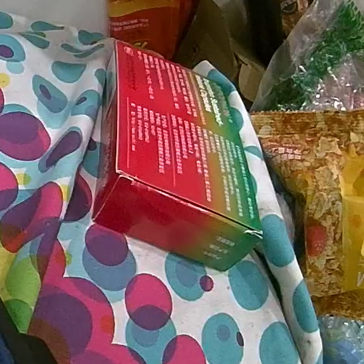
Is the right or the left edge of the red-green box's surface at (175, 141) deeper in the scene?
The right edge.

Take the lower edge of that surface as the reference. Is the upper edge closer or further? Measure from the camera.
Further.

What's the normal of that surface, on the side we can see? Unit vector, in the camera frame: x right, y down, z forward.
x=0.49, y=-0.63, z=-0.60

